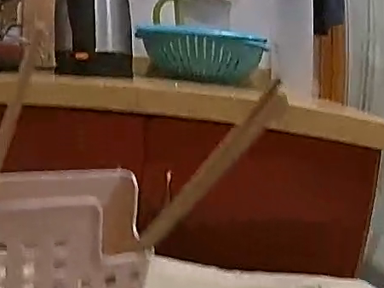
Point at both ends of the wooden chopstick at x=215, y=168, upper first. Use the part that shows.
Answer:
x=284, y=85 and x=140, y=249
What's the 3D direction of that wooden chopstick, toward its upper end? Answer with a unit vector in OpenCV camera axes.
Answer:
[0.65, -0.73, -0.20]
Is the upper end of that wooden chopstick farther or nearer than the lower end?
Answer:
Nearer
